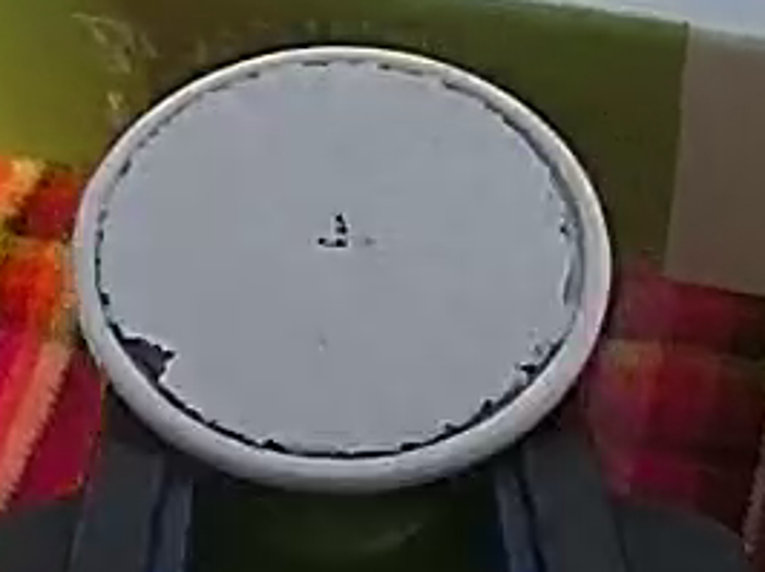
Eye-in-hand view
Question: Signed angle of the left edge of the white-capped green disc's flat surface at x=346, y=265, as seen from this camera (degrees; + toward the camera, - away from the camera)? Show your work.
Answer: Normal (right, down, forward): [0.00, -0.54, -0.84]
Result: -1

